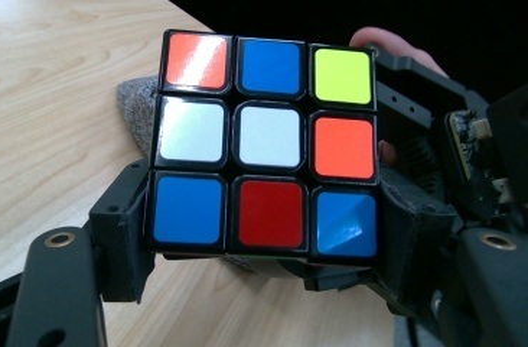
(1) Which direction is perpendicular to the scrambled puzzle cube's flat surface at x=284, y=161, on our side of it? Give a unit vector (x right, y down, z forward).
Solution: [0.14, -0.10, -0.98]
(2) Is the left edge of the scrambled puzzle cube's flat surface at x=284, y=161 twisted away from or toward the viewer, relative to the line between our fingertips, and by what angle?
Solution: toward the viewer by 1°
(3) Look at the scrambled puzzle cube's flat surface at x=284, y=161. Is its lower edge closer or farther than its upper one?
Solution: closer
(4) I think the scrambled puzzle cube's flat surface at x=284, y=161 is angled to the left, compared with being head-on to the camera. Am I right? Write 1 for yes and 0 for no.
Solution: 0
